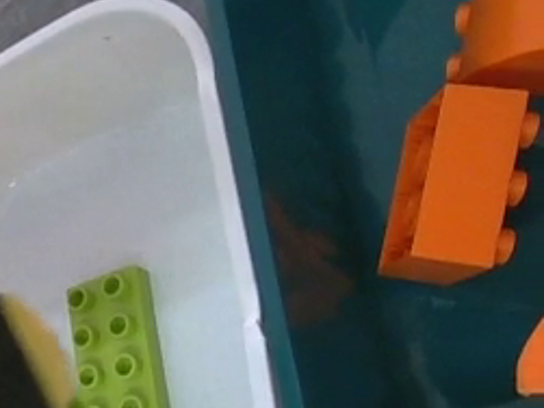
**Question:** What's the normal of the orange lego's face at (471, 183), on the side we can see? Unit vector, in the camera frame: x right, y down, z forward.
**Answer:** (-0.04, -0.26, -0.96)

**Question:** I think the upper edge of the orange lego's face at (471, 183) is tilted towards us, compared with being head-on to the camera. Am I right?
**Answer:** no

